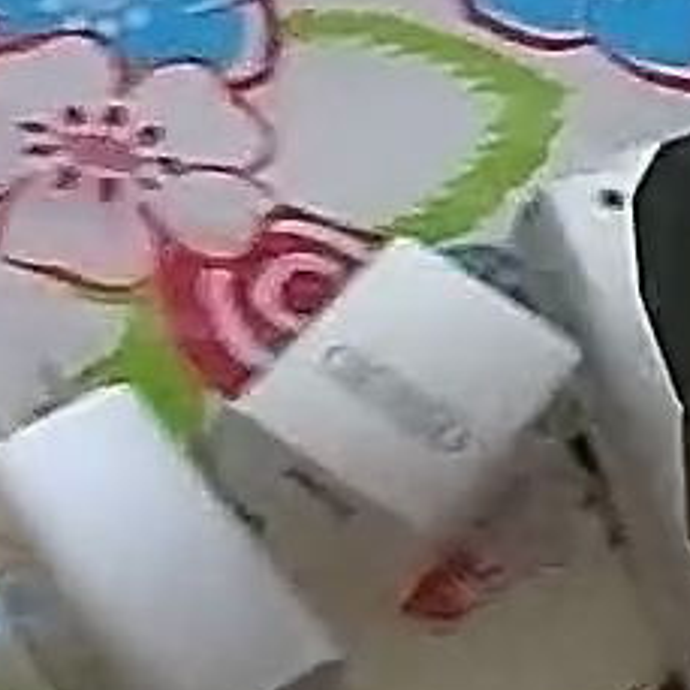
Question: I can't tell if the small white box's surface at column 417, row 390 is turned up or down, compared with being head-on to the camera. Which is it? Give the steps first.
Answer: Normal (right, down, forward): x=0.09, y=-0.54, z=-0.83
Result: Up.

